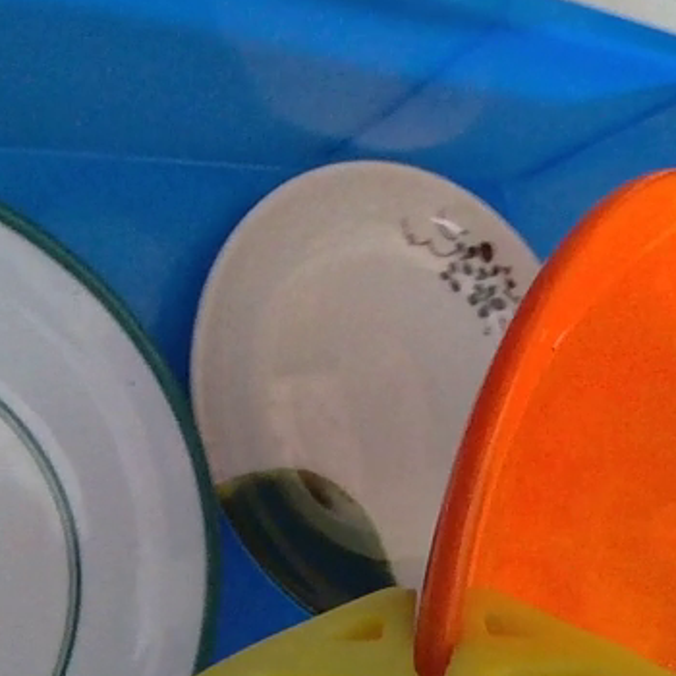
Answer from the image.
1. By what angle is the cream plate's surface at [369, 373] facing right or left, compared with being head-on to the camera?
Right by 35 degrees.
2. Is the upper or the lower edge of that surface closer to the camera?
Lower.
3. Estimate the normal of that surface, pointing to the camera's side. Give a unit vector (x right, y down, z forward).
[0.53, -0.19, -0.83]
